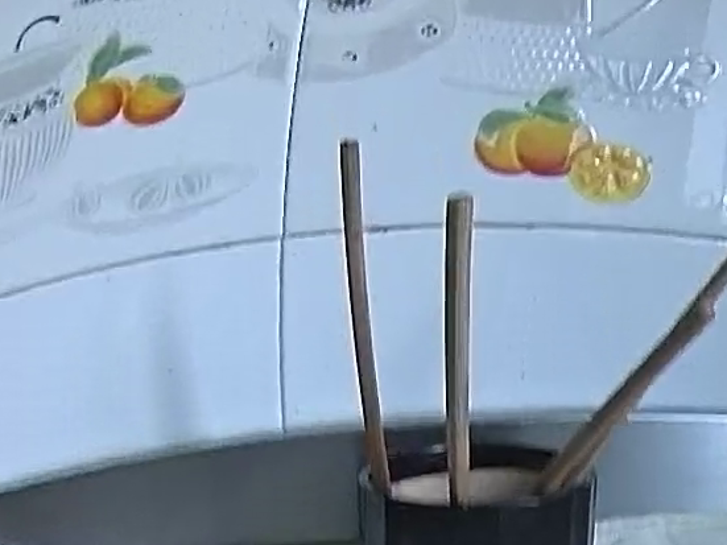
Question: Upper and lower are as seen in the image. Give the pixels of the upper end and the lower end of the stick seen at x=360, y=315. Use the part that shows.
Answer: x=348, y=138 and x=383, y=494

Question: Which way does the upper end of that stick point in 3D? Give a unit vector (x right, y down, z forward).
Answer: [-0.13, -0.99, -0.03]

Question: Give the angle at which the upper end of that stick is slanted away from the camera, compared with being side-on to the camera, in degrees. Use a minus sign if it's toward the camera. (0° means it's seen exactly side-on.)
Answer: -5

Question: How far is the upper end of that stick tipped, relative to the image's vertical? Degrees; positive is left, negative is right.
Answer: 6

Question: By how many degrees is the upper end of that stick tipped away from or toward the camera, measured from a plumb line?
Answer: 1° toward the camera.

